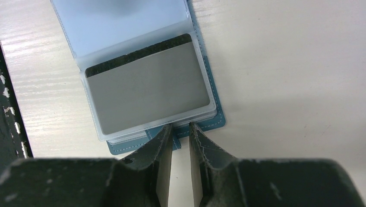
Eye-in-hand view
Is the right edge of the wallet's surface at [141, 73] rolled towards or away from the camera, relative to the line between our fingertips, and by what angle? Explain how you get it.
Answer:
Normal (right, down, forward): (-0.09, 0.04, -1.00)
Line between the fingertips: (1.00, 0.00, 0.00)
Result: Towards by 5 degrees.
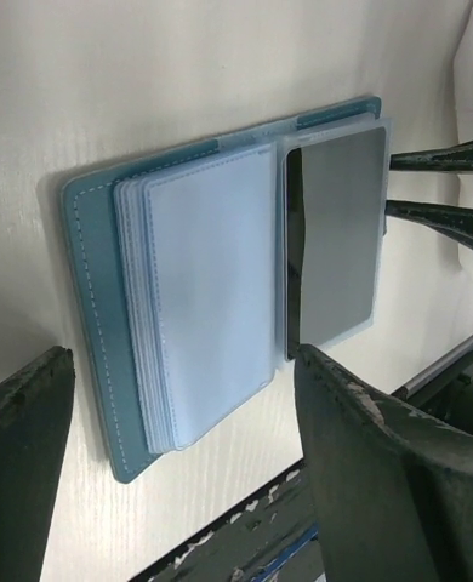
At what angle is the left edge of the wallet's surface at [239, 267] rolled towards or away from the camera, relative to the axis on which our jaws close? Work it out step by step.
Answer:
Normal (right, down, forward): (0.69, 0.29, -0.66)
Line between the fingertips: (1.00, -0.01, 0.09)
Result: Towards by 39 degrees.
